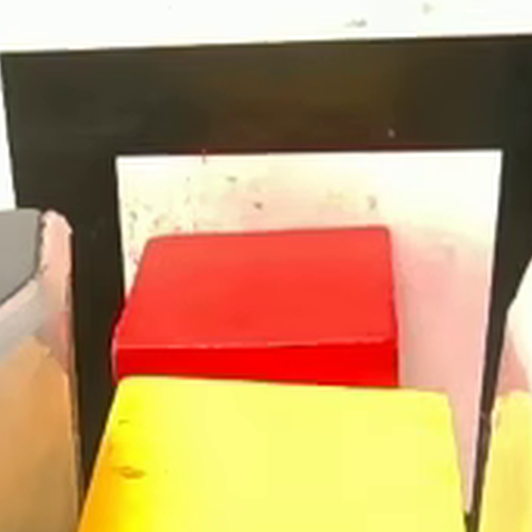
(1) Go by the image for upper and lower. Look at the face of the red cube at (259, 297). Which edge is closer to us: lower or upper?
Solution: Lower
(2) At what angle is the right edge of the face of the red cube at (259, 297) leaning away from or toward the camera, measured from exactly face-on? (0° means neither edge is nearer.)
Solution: 5 deg toward
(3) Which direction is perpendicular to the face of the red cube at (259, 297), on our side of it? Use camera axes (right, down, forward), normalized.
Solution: x=-0.04, y=-0.90, z=-0.44
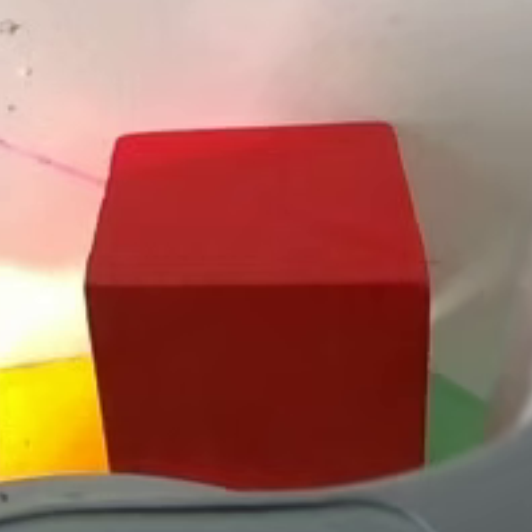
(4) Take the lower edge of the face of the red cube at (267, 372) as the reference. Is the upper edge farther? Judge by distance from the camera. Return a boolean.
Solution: False
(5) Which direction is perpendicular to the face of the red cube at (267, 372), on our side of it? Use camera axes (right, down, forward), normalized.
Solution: x=0.03, y=0.53, z=-0.85
